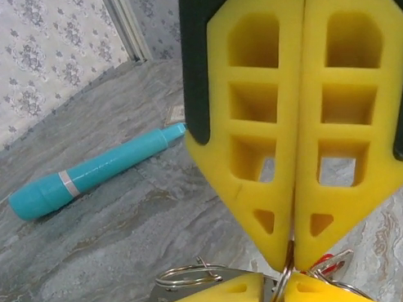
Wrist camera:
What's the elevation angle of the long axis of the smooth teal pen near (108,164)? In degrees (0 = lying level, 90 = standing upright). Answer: 3 degrees
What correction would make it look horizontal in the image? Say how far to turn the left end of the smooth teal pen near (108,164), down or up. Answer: turn it 27 degrees up
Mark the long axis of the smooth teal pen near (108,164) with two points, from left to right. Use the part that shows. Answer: (14,211) and (184,125)
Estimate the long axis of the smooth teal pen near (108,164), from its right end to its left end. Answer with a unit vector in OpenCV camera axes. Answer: [-0.83, 0.47, -0.30]
